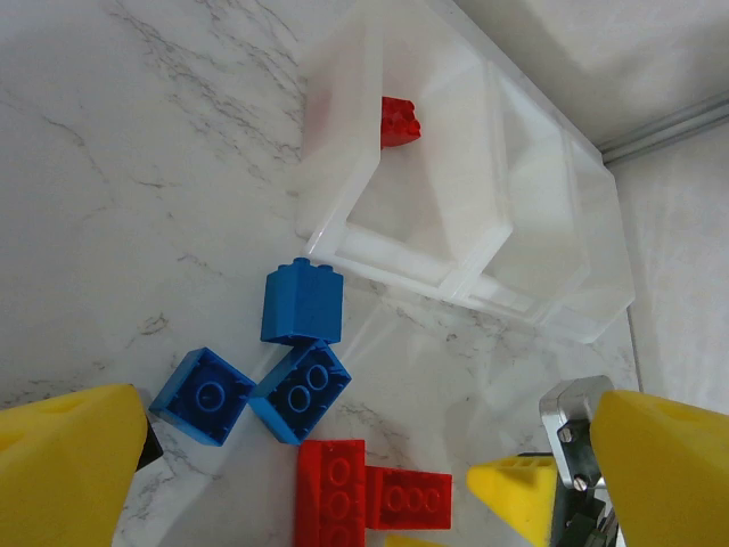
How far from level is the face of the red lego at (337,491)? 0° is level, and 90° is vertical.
4°
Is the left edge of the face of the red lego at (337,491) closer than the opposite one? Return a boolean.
true
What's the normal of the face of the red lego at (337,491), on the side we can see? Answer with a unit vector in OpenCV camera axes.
[0.61, -0.23, -0.76]
